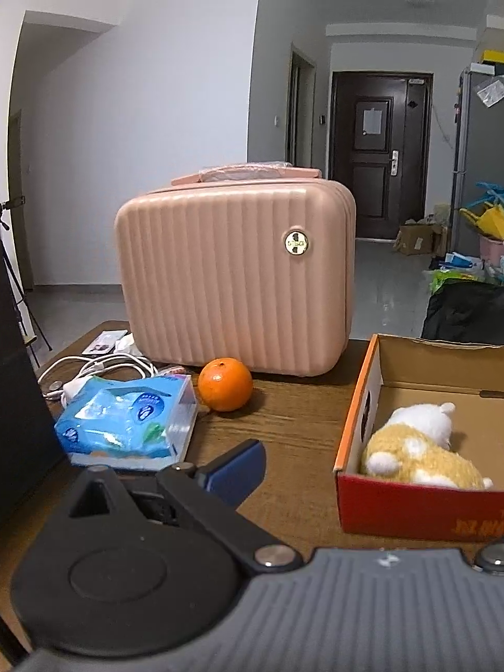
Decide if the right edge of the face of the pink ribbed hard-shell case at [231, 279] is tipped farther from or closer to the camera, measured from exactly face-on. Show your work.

Normal (right, down, forward): x=-0.35, y=0.43, z=-0.84
Result: Closer to the camera.

